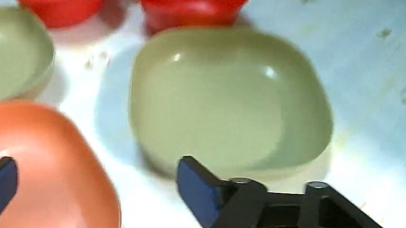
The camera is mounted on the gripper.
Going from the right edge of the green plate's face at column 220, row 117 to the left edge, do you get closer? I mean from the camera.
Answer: Yes.
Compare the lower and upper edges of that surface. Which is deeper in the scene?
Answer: Upper.
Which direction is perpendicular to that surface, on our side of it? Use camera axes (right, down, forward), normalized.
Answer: (0.10, -0.62, -0.78)
